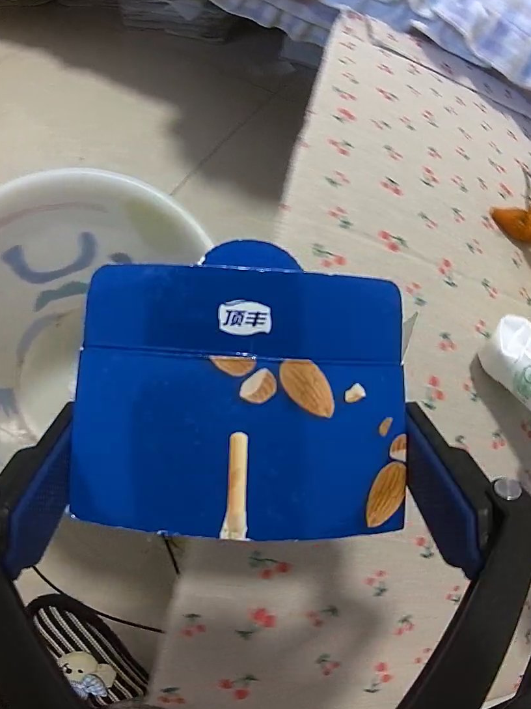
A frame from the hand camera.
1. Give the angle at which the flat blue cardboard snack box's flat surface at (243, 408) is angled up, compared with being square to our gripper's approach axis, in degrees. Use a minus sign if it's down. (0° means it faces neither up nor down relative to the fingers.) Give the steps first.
Normal (right, down, forward): (0.10, -0.13, -0.99)
Fingers: (-0.07, -0.39, 0.92)
Result: 30
